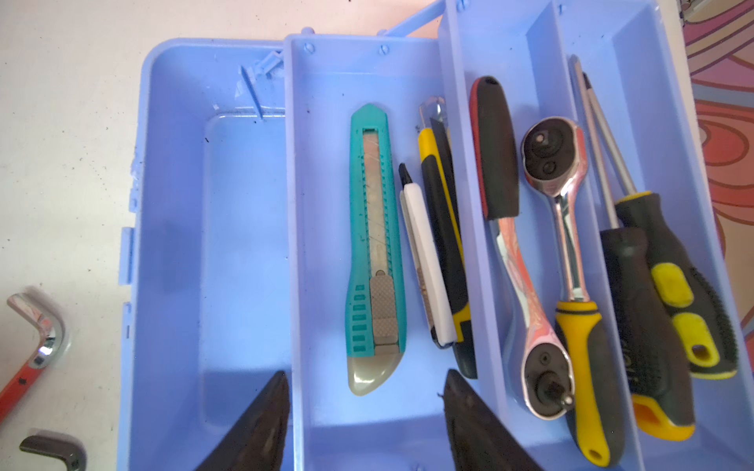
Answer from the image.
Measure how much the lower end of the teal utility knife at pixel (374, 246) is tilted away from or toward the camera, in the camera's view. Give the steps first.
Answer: Ends: lower (379, 395); upper (369, 104)
Axis, upper to lower (right, down, forward): [0.04, 0.98, -0.21]
Result: toward by 13°
